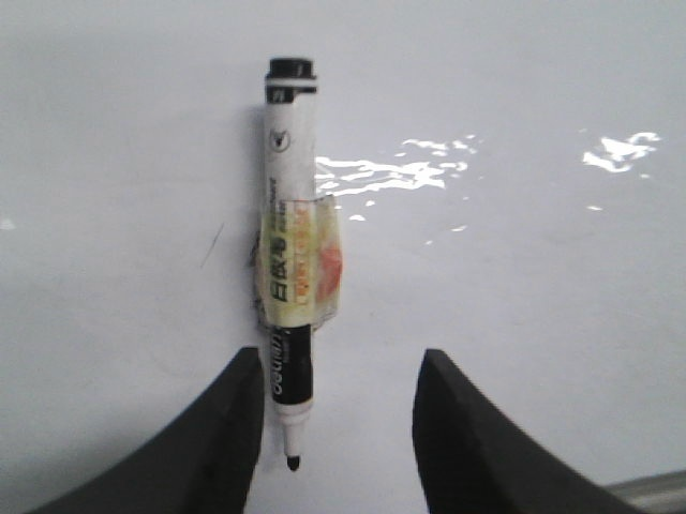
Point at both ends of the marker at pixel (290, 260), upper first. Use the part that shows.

(287, 58) and (292, 470)

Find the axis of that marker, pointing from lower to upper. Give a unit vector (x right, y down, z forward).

(0.01, -0.95, -0.31)

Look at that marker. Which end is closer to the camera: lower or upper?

the upper end

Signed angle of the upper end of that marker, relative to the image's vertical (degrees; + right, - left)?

-1

